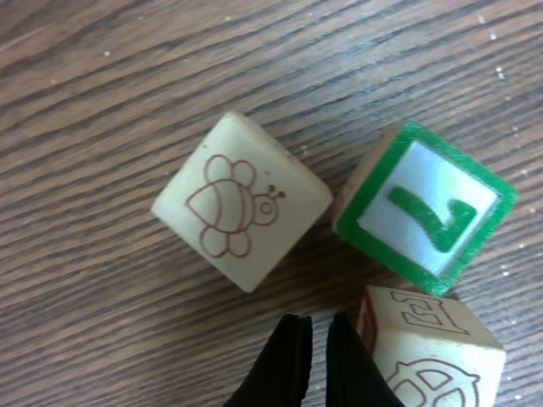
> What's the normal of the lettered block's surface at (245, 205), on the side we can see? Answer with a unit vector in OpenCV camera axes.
(-0.13, 0.13, -0.98)
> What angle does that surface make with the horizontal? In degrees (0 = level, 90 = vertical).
1°
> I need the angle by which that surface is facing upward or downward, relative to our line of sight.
8° downward
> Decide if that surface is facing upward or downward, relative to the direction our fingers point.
upward
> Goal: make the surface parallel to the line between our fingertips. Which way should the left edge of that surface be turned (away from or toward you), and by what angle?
turn it 2° toward me
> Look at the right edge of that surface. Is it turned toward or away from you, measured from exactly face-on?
toward me
